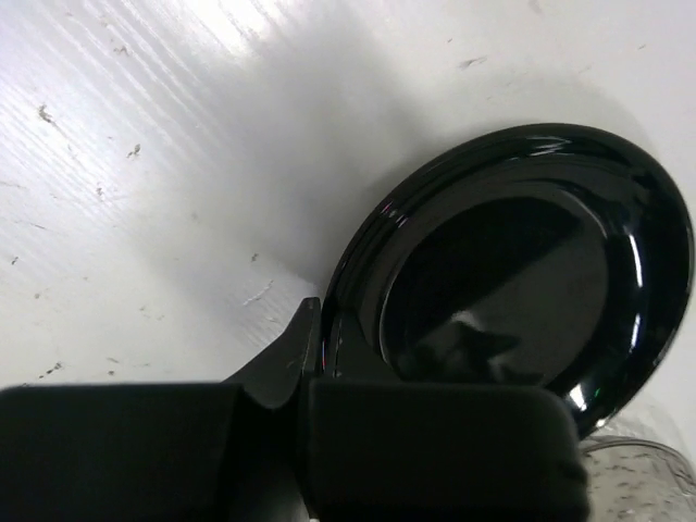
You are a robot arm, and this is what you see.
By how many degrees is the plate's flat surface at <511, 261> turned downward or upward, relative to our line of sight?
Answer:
26 degrees down
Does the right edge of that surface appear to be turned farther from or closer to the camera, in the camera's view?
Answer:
farther
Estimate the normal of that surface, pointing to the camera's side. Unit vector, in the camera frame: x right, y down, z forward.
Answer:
[0.14, 0.38, -0.91]
